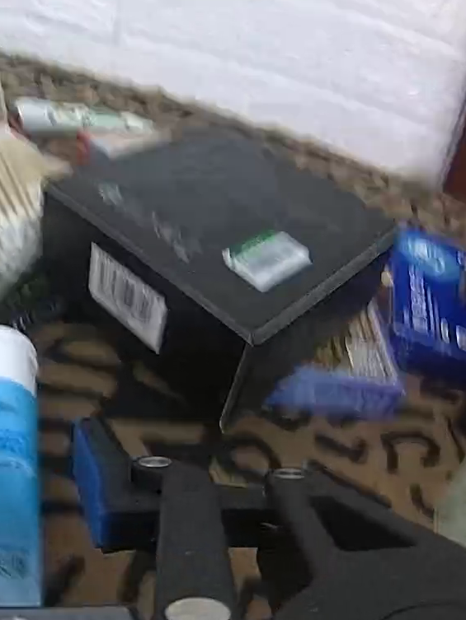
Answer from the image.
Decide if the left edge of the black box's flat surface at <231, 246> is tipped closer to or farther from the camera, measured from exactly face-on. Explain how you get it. Normal (right, down, forward): x=0.22, y=-0.70, z=-0.68
Result: closer
